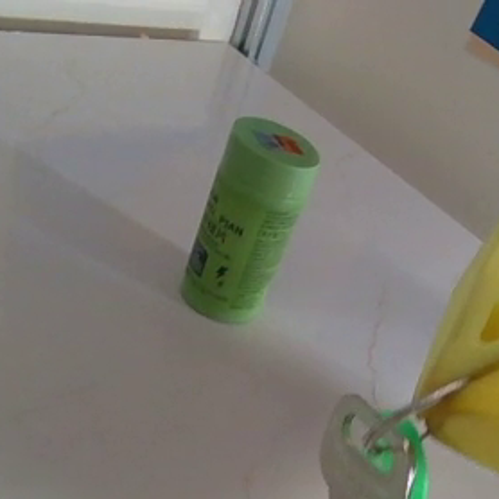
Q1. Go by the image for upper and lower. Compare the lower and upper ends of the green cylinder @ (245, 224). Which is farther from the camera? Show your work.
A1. Ends: upper (281, 125); lower (211, 317)
Axis, lower to upper (right, down, forward): (0.32, -0.81, -0.48)
Result: Lower

